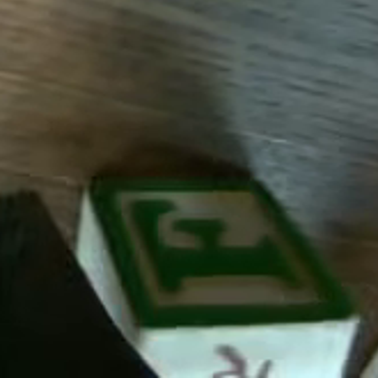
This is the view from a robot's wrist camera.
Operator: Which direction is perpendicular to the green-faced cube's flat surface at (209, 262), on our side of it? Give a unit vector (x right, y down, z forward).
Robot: (0.15, -0.78, -0.61)
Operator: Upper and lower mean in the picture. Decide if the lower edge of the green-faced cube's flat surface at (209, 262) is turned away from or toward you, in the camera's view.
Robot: toward me
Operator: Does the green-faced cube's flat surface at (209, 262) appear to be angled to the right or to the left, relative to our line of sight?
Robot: to the right
